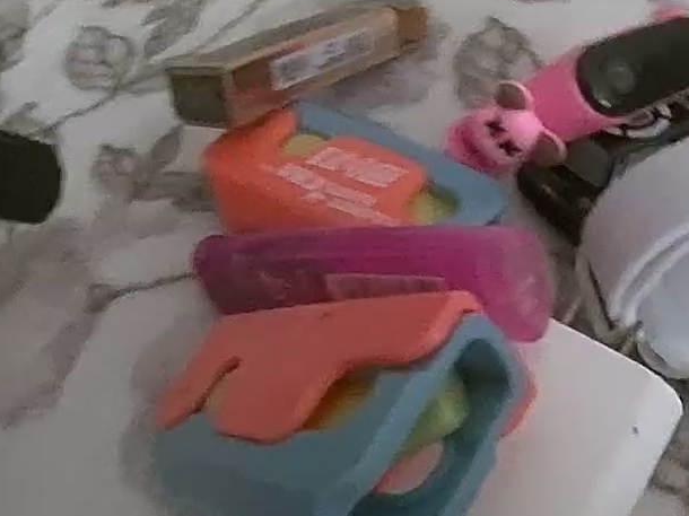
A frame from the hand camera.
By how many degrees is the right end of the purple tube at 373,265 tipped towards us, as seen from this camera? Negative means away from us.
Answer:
46
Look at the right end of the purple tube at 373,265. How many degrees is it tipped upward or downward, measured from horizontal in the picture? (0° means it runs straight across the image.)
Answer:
Up by 1 deg.
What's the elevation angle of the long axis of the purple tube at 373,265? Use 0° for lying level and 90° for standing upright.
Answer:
26 deg.
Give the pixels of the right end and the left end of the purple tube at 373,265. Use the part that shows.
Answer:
555,267 and 192,275
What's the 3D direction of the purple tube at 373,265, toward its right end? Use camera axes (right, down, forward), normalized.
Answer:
(0.71, -0.02, -0.70)
